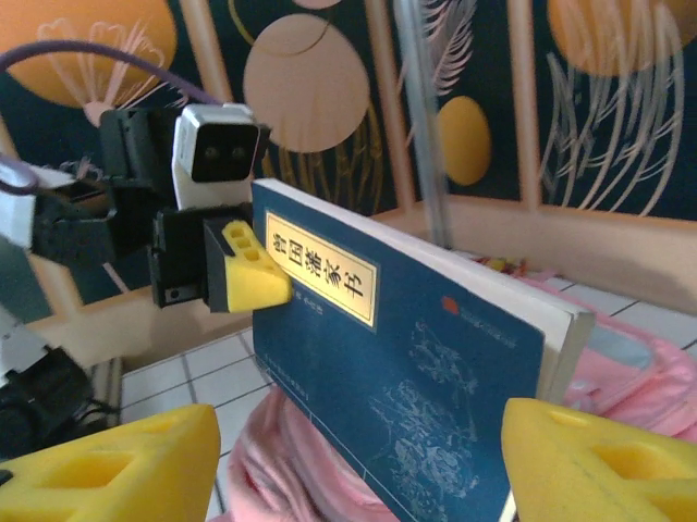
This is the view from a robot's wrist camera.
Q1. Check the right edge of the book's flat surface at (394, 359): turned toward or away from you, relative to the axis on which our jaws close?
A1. toward me

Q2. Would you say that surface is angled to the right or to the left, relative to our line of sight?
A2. to the left

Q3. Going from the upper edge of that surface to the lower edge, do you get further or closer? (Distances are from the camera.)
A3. further

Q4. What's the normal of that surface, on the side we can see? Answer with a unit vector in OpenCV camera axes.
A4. [-0.76, 0.19, -0.62]

